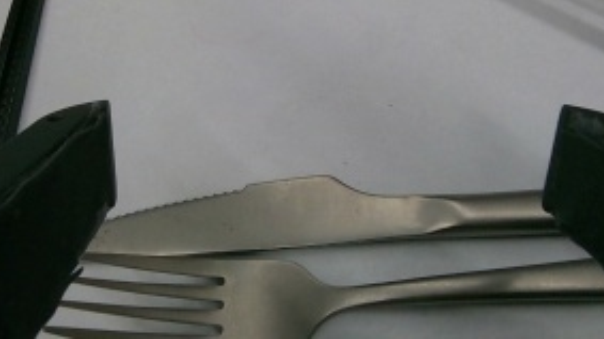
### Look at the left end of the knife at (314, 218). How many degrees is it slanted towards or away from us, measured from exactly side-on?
5° away from us

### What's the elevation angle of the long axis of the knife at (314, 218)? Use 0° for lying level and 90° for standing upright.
1°

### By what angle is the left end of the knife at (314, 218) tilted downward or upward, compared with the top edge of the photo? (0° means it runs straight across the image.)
3° downward

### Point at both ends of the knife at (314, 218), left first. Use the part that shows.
(89, 229) and (550, 206)

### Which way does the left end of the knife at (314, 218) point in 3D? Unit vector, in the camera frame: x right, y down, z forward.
x=-0.99, y=0.06, z=0.08

